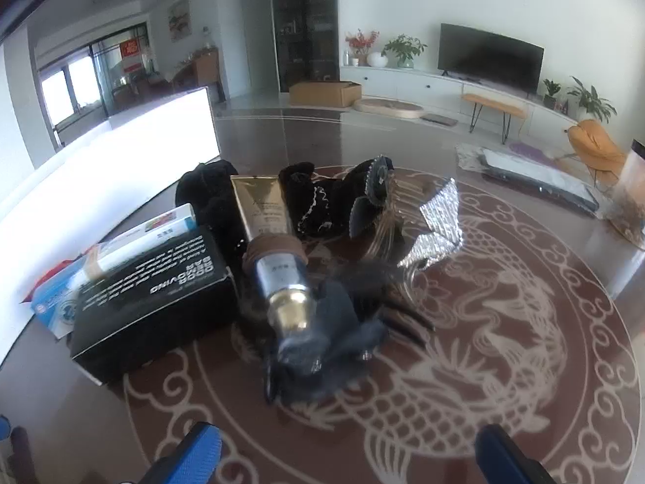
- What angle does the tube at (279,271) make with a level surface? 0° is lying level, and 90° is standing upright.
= 4°
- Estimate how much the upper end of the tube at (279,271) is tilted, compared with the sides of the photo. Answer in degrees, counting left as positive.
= 16
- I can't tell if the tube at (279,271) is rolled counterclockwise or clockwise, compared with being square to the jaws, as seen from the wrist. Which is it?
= Counterclockwise
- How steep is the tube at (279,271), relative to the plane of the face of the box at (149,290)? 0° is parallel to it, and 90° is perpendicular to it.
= 4°
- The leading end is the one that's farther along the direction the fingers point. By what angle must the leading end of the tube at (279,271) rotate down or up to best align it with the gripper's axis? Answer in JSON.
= {"turn": "down", "degrees": 45}
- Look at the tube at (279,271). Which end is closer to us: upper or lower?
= Lower
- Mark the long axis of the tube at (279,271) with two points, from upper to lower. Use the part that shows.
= (251,170) and (310,372)
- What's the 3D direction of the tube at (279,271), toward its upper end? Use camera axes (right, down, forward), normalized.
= (-0.29, -0.62, 0.73)
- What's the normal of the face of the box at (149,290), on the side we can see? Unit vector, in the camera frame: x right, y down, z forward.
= (-0.06, -0.80, -0.60)
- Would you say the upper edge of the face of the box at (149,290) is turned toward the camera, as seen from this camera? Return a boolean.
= False
